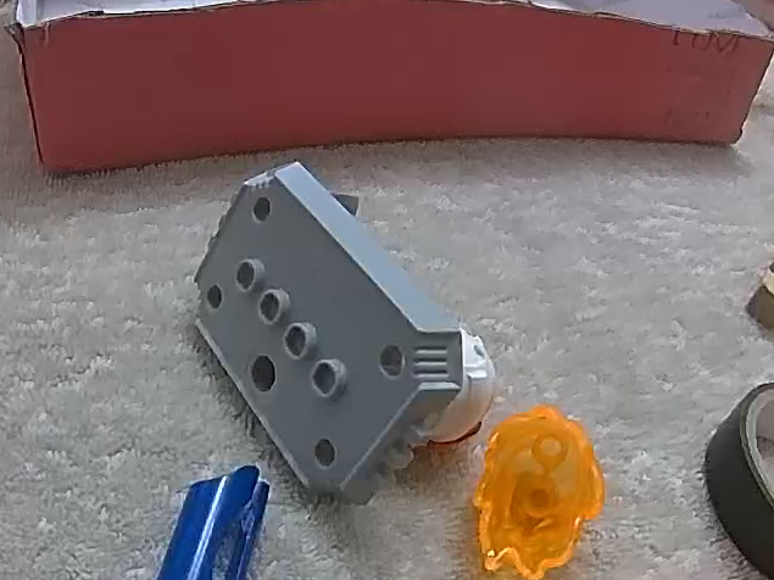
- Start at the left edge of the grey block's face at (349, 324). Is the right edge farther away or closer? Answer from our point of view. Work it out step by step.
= Normal (right, down, forward): [-0.61, -0.10, -0.79]
Result: closer
